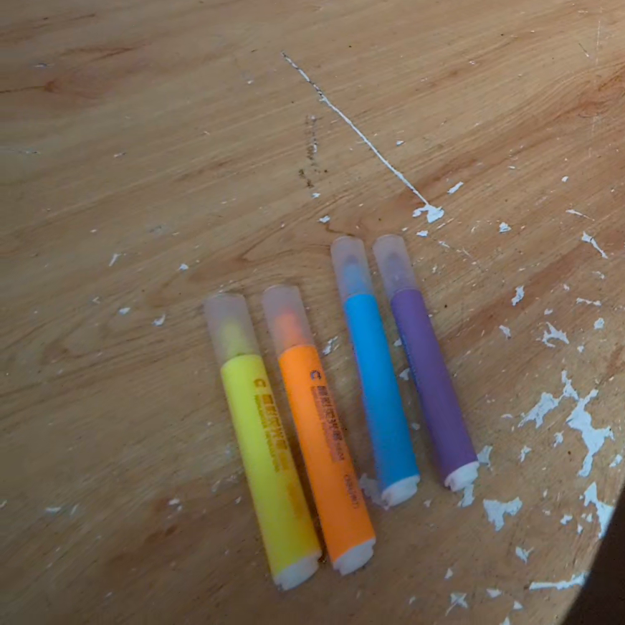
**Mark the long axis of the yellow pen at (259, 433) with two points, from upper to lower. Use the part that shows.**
(219, 293) and (301, 582)

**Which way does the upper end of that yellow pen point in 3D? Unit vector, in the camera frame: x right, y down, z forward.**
x=-0.30, y=-0.79, z=0.53

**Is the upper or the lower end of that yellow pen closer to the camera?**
The lower end.

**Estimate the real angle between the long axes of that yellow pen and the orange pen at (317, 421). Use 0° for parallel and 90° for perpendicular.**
2 degrees.

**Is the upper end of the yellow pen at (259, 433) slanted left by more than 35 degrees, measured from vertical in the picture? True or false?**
False.

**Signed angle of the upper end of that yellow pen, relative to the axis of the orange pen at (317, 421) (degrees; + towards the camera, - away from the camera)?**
-1

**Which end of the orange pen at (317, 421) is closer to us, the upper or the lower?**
The lower end.

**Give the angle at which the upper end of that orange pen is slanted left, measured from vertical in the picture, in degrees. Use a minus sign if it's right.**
16

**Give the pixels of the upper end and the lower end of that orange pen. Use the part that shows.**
(278, 284) and (357, 568)

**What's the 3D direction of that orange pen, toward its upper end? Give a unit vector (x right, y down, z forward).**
x=-0.26, y=-0.81, z=0.52

